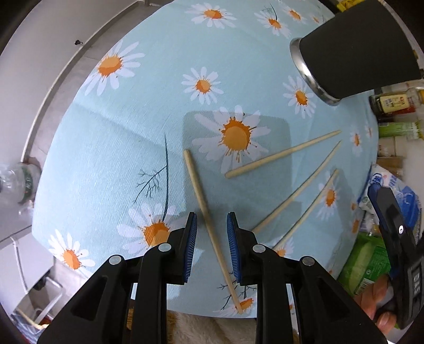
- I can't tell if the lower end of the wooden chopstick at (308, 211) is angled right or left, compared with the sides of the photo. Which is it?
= Left.
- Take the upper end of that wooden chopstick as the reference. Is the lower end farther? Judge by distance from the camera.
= No.
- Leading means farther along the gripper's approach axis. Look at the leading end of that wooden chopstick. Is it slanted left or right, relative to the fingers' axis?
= Right.
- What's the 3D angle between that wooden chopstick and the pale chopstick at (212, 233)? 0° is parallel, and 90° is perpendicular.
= 69 degrees.
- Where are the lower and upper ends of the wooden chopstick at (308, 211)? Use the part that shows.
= (274, 249) and (337, 169)
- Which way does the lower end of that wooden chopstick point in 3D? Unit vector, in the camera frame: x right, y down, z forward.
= [-0.76, 0.62, -0.20]
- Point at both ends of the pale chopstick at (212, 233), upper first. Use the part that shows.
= (186, 149) and (241, 313)
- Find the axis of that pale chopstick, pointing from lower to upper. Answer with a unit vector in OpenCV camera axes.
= [-0.28, -0.96, -0.08]
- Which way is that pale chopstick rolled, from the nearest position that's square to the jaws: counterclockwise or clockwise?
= Counterclockwise.
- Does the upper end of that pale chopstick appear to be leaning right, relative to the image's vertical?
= No.
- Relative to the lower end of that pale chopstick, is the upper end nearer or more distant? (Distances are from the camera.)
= Nearer.
